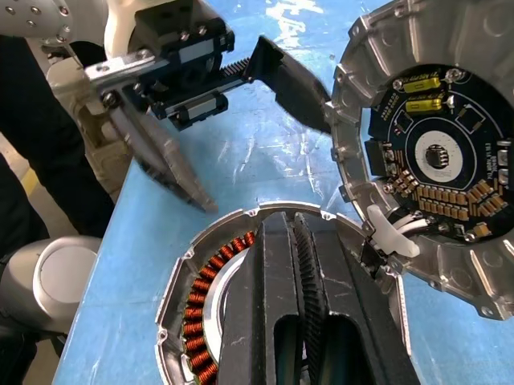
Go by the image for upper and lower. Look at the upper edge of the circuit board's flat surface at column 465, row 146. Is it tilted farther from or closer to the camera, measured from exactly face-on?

closer

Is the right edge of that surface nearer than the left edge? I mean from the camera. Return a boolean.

true

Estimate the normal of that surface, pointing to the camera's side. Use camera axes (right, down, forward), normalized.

(-0.90, 0.31, -0.29)

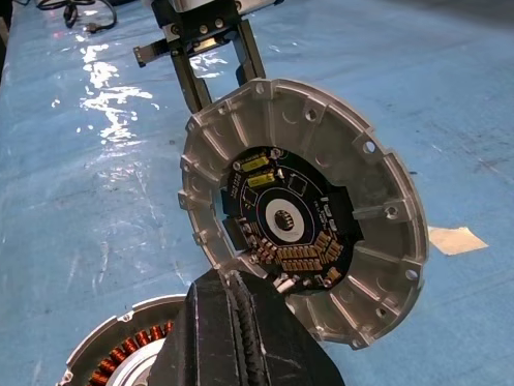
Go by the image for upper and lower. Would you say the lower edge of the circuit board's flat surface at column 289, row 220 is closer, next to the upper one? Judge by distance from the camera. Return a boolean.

false

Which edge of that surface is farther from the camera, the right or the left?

left

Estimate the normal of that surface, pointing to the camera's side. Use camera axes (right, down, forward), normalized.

(-0.63, 0.36, -0.69)

